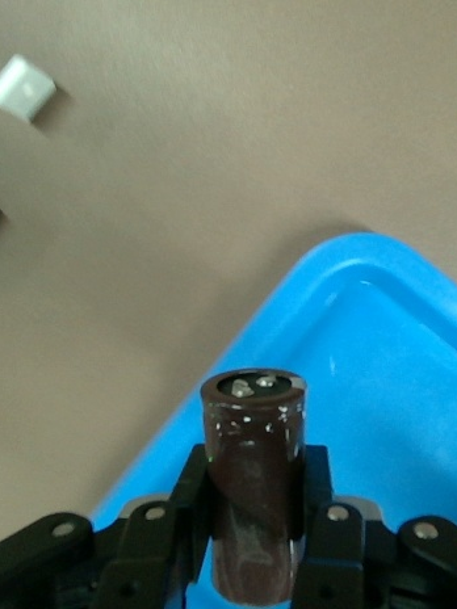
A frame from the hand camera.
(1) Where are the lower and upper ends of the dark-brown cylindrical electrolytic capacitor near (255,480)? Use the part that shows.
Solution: (262,606) and (248,370)
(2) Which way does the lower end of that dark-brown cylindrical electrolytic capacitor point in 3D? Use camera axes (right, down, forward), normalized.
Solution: (0.06, 0.99, 0.13)
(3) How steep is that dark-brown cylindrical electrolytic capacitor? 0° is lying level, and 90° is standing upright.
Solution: 1°.
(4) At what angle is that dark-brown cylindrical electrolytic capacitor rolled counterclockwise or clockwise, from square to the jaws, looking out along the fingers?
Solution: 1° counterclockwise.
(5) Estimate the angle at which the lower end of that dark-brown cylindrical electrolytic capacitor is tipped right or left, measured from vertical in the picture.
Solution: 3° right.
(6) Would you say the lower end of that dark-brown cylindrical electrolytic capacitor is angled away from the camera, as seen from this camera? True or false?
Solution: True.
